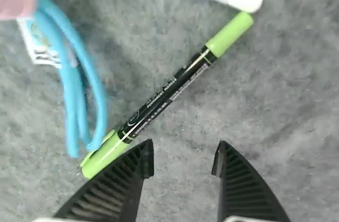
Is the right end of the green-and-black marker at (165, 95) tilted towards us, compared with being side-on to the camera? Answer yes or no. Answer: yes
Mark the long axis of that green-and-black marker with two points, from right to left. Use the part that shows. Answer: (249, 15) and (82, 174)
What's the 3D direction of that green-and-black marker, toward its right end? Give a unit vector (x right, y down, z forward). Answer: x=0.71, y=-0.65, z=-0.28
